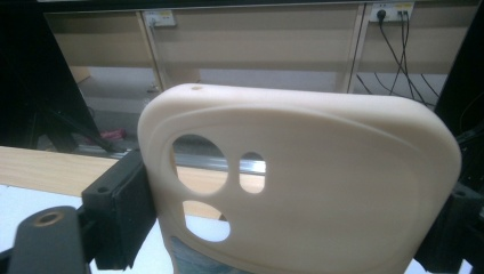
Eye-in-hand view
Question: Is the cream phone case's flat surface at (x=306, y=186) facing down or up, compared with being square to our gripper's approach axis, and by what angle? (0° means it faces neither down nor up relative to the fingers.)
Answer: 5° down.

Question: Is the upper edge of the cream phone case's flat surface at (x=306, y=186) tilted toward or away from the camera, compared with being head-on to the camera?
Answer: Toward.

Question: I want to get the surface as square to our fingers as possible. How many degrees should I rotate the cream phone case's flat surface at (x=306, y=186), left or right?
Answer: Turn it 13° right.

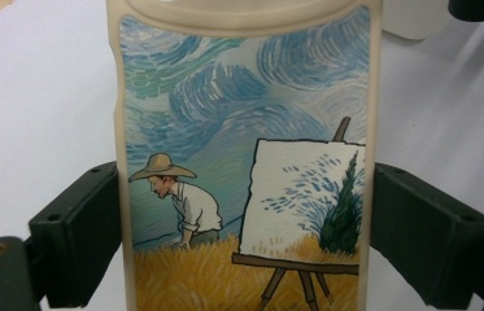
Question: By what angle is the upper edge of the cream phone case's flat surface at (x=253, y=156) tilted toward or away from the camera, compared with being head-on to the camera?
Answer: 7° toward.

